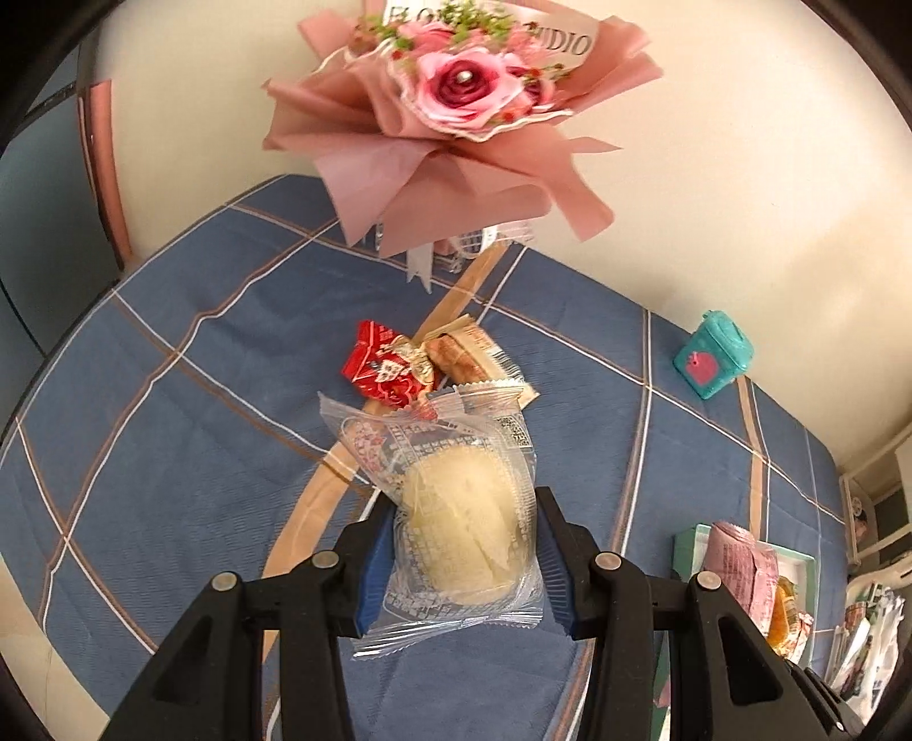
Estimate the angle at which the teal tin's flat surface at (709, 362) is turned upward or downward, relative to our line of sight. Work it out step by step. Normal (right, down, forward): x=-0.79, y=0.39, z=-0.47
Result: 22° down
